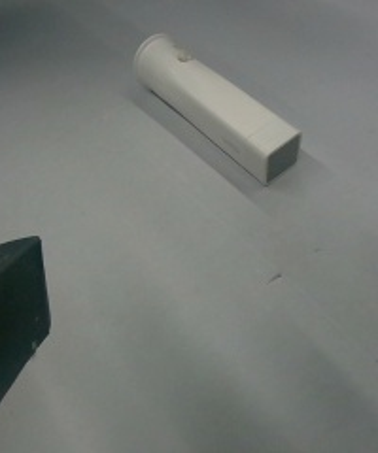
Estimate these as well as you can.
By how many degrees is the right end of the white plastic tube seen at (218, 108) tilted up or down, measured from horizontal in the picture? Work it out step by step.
Ends: right (292, 165); left (139, 48)
Result: 37° down
